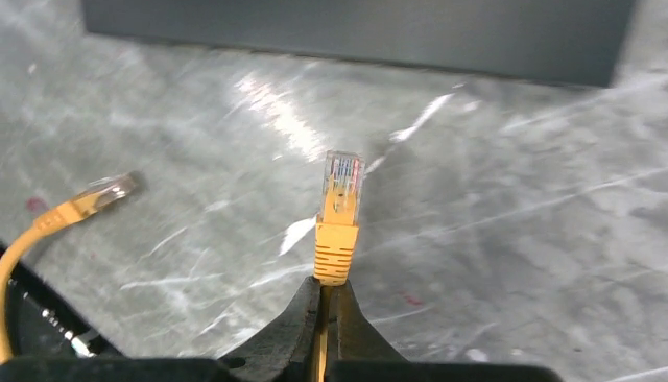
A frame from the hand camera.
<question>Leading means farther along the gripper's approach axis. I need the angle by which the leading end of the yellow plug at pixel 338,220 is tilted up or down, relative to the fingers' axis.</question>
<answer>up by 62°</answer>
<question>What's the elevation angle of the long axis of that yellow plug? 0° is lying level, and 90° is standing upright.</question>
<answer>2°</answer>
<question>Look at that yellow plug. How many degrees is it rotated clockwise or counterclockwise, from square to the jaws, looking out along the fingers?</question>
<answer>clockwise by 8°</answer>
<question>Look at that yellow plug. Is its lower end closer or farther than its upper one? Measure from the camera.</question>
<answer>farther</answer>
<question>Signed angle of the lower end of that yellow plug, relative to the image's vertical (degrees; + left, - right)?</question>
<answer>7</answer>
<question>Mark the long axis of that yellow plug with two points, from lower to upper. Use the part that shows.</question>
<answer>330,286 and 347,153</answer>
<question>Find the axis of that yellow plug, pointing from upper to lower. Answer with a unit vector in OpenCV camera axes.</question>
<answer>[-0.11, 0.96, 0.27]</answer>
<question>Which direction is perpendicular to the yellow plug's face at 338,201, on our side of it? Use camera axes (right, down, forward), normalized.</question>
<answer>[-0.03, 0.22, -0.98]</answer>
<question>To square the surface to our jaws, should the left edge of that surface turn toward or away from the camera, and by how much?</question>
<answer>0°</answer>
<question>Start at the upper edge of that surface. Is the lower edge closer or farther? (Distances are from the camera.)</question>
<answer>farther</answer>
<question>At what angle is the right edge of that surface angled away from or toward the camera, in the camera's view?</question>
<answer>toward by 1°</answer>
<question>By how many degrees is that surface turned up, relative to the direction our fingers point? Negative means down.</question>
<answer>31</answer>
